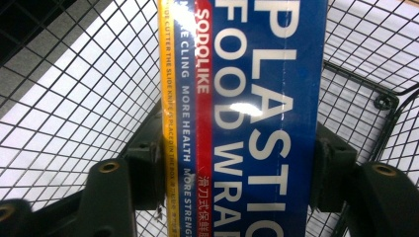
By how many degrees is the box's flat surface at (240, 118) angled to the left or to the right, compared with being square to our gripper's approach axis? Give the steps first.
Normal (right, down, forward): x=-0.01, y=0.23, z=-0.97
Fingers: x=-0.01, y=-0.30, z=0.96
Result: Left by 1 degree
